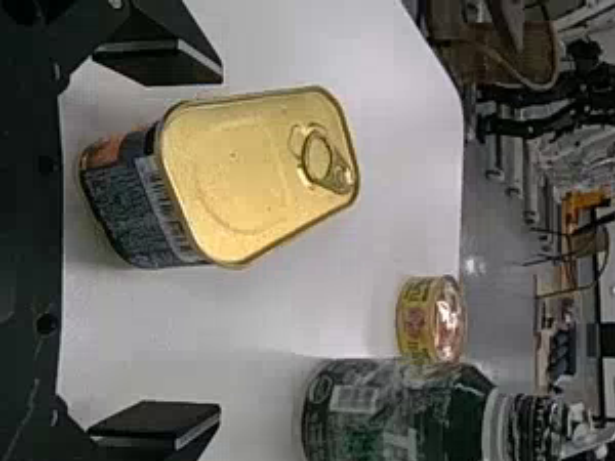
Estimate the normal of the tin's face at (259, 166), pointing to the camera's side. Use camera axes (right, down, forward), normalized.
(0.76, -0.10, -0.65)

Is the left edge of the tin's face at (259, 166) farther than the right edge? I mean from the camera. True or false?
false

